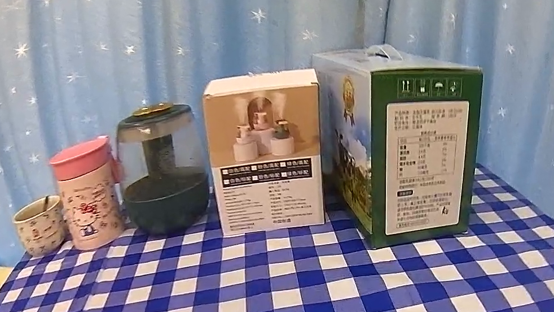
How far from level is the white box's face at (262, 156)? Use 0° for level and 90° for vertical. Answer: 87°
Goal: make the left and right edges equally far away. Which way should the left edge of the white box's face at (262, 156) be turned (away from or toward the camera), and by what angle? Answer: turn it toward the camera by 3°
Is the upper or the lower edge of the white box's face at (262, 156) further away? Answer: lower
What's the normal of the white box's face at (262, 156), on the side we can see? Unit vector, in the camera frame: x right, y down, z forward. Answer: (-0.02, 0.29, -0.96)
